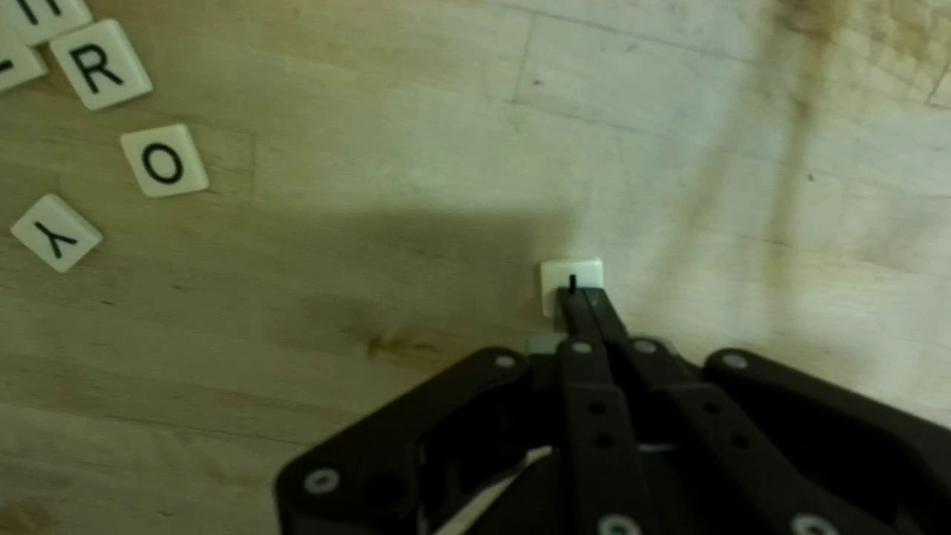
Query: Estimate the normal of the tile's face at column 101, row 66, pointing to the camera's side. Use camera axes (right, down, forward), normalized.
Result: x=0.00, y=0.42, z=-0.91
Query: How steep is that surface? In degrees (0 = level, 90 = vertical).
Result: 1°
